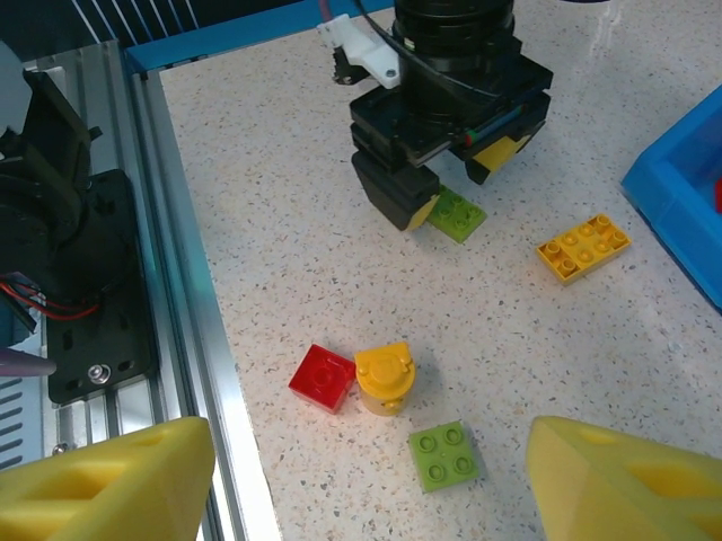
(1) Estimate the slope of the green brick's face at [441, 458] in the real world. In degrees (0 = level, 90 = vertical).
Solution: 2°
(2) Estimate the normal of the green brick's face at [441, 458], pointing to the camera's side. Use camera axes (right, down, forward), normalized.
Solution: (-0.02, -0.50, -0.87)
